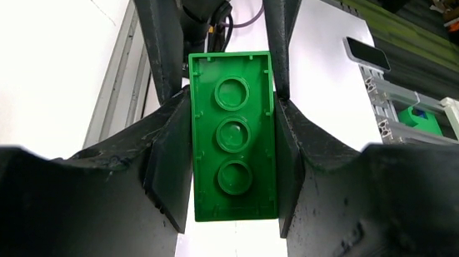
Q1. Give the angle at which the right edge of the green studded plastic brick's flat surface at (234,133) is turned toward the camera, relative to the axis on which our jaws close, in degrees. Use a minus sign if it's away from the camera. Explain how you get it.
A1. Normal (right, down, forward): [-0.04, 0.09, -1.00]
Line between the fingertips: [1.00, 0.01, -0.06]
Result: -1

